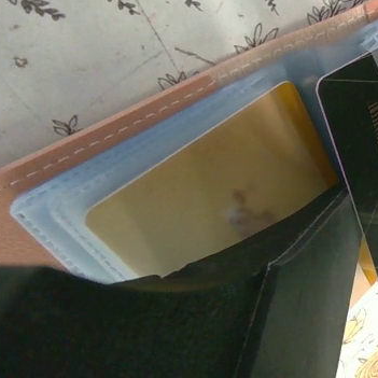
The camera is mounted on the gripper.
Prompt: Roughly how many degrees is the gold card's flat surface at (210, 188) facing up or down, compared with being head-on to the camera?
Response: 21 deg down

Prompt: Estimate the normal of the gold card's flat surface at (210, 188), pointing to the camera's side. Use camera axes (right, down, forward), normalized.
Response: (0.12, 0.35, -0.93)

